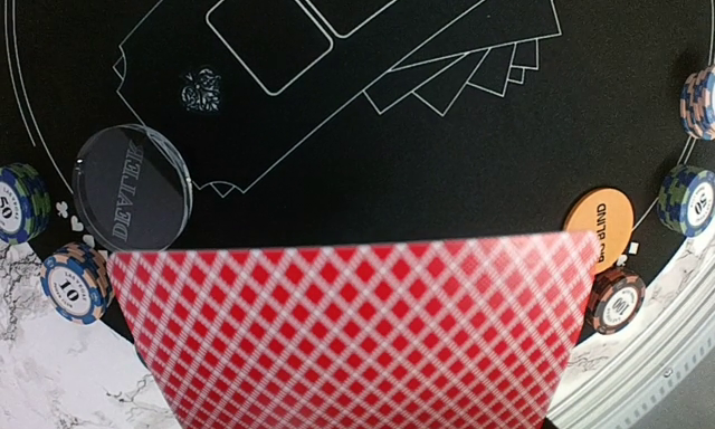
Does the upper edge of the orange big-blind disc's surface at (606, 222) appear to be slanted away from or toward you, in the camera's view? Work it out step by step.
Normal (right, down, forward): x=0.07, y=0.32, z=-0.94
Result: Toward
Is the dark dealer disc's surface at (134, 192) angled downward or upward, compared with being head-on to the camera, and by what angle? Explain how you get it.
Normal (right, down, forward): x=0.06, y=0.32, z=-0.95
Result: Down by 18°
